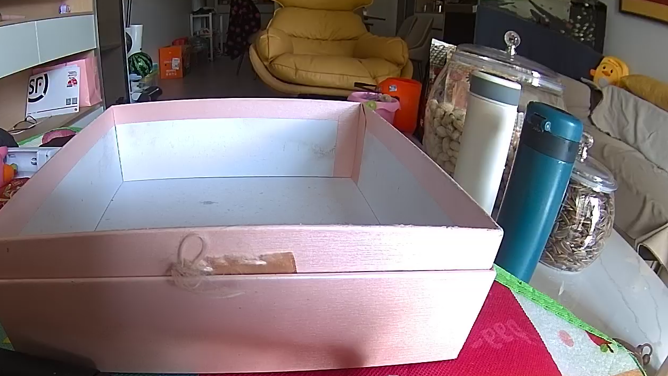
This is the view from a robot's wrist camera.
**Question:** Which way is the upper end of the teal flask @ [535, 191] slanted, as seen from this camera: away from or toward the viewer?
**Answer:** Toward

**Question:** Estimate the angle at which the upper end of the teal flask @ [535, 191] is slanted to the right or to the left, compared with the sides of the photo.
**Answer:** 15 degrees right

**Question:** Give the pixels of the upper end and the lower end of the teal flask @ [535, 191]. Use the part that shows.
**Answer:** [553, 107] and [509, 274]

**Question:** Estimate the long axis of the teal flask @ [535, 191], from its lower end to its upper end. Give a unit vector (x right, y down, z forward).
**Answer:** [0.08, -0.92, -0.37]

